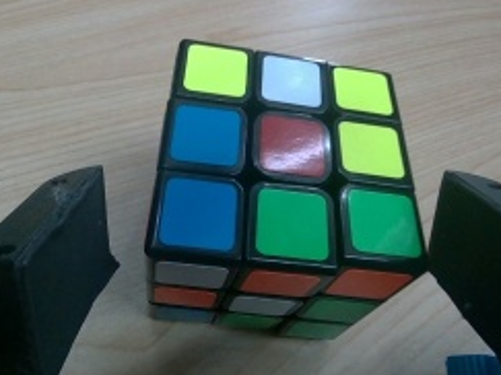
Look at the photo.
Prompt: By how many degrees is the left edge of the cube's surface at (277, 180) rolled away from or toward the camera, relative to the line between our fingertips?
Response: Toward the camera by 6 degrees

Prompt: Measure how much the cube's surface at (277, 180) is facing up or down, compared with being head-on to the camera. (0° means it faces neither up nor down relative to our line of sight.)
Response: Up by 29 degrees

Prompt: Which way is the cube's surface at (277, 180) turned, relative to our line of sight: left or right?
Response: Right

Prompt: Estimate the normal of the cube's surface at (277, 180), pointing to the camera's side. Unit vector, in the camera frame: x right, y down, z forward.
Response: [0.15, -0.47, -0.87]

